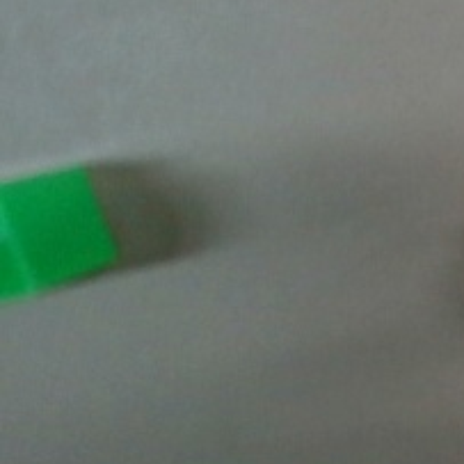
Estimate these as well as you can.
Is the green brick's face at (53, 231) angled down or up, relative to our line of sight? up
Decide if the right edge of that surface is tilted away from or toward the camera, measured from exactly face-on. away
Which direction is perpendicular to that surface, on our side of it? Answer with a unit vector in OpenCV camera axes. [0.86, -0.22, -0.46]
